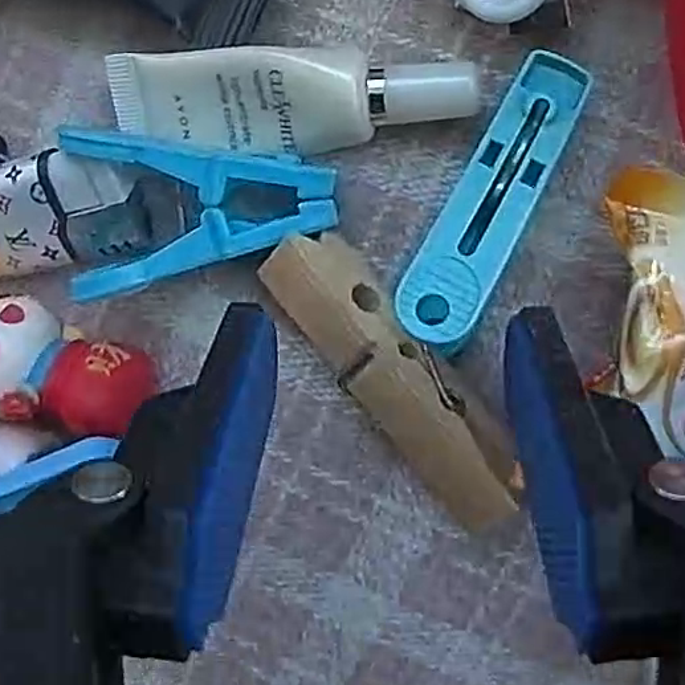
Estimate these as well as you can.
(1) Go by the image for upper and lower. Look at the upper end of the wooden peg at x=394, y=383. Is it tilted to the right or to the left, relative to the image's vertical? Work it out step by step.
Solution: Ends: upper x=287, y=238; lower x=505, y=524
Result: left
